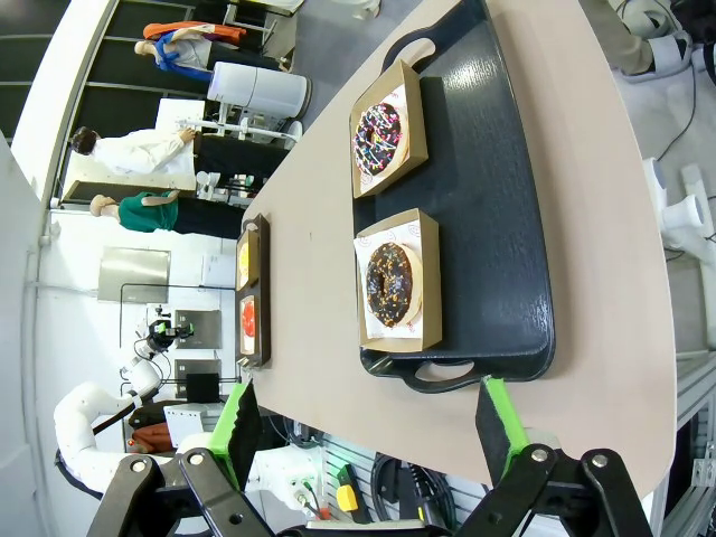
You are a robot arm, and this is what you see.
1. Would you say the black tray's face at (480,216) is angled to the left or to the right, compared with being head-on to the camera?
to the left
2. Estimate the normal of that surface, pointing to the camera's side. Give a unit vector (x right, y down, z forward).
x=-0.87, y=-0.06, z=-0.50
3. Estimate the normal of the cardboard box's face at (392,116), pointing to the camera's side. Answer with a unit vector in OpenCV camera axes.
x=-0.82, y=-0.07, z=-0.57
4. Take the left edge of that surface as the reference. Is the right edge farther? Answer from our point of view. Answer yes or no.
no
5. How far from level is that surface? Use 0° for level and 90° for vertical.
5 degrees
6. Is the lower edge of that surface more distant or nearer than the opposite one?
nearer
